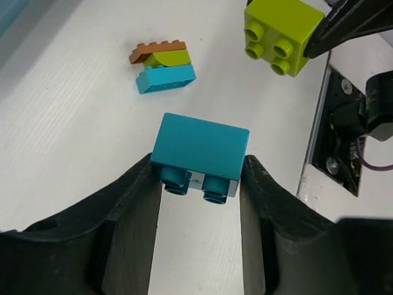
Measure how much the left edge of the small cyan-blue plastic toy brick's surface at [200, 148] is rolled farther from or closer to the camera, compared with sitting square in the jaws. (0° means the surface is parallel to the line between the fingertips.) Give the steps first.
Normal (right, down, forward): [-0.11, -0.27, -0.96]
Line between the fingertips: [1.00, 0.01, -0.04]
Result: 4 degrees farther

